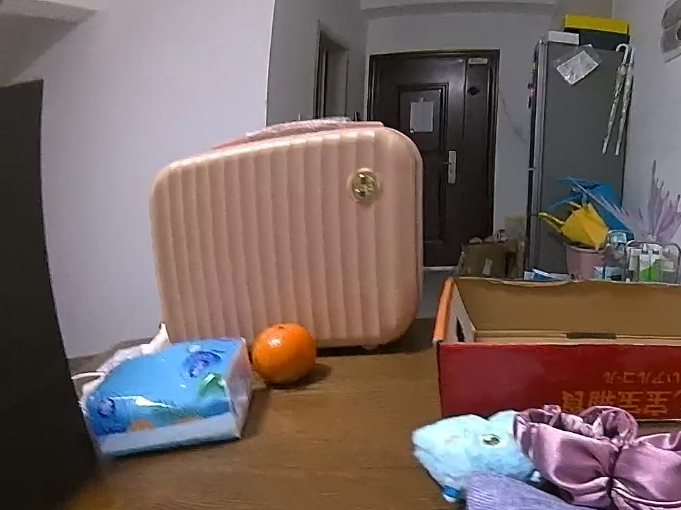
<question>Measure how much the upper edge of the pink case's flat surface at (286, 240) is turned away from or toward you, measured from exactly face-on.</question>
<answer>Toward by 8°</answer>
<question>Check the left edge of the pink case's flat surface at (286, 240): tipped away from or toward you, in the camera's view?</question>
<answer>Away</answer>
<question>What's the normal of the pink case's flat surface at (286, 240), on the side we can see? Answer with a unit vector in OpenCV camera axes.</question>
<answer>[-0.22, 0.15, -0.96]</answer>
